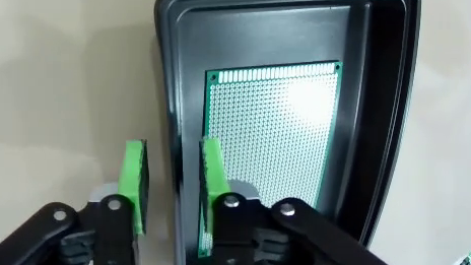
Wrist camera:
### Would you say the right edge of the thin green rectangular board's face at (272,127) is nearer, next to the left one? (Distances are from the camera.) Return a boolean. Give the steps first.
Normal (right, down, forward): x=0.37, y=0.44, z=-0.82
Result: False

